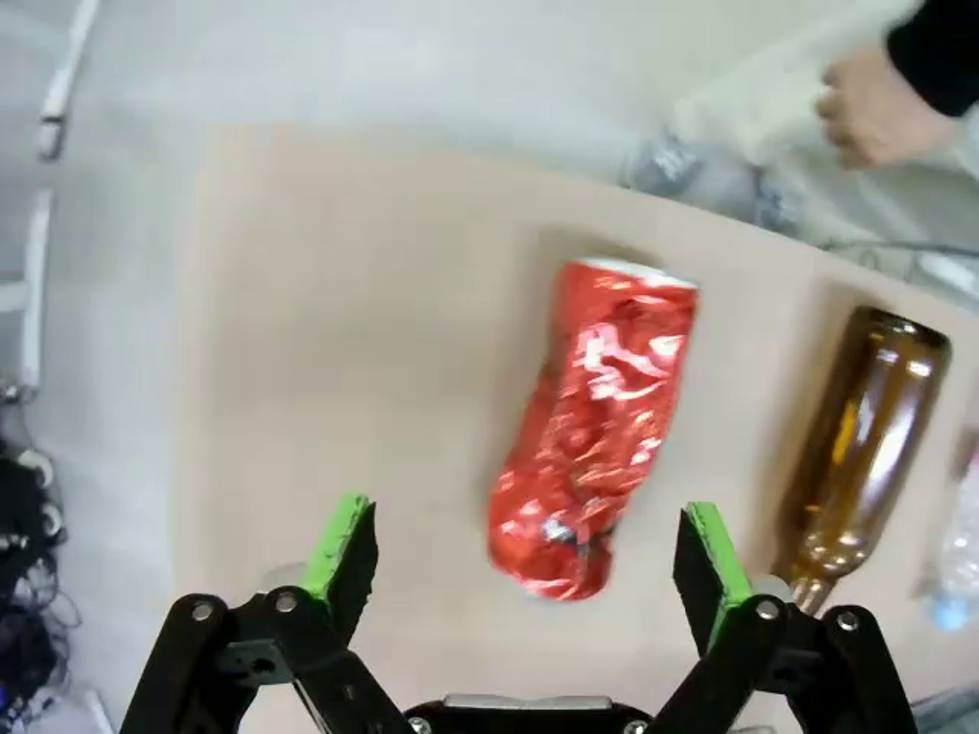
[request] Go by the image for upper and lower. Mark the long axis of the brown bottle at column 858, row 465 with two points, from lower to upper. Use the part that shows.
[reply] column 791, row 604 and column 908, row 318
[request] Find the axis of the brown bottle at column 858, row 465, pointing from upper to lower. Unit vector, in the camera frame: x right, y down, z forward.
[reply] x=-0.19, y=0.94, z=0.29
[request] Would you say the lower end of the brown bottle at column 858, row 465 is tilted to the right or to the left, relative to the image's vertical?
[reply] Left
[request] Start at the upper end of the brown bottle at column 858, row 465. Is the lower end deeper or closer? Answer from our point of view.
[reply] Deeper
